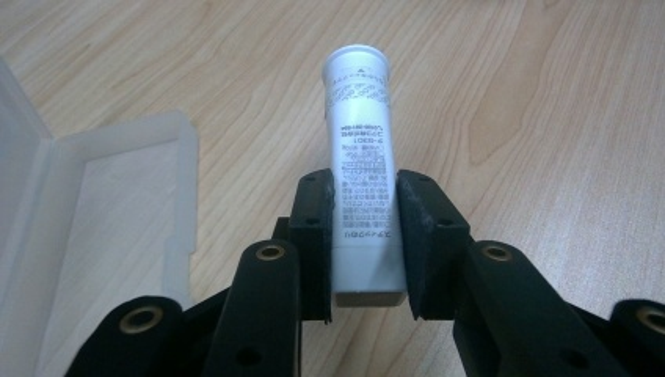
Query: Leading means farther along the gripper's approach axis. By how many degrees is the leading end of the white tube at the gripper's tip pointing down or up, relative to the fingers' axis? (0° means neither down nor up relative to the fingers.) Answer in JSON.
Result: {"direction": "up", "degrees": 48}
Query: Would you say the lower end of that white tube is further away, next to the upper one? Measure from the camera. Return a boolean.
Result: false
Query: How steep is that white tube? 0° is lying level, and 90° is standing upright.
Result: 4 deg
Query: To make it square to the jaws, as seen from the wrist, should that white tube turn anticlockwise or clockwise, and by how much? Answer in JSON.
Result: {"turn": "clockwise", "degrees": 3}
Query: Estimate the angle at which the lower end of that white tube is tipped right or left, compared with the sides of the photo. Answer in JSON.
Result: {"direction": "right", "degrees": 5}
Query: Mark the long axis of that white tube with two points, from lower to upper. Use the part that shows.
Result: (373, 306) and (352, 45)
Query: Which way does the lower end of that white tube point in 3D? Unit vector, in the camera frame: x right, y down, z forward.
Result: (0.04, 0.91, -0.42)
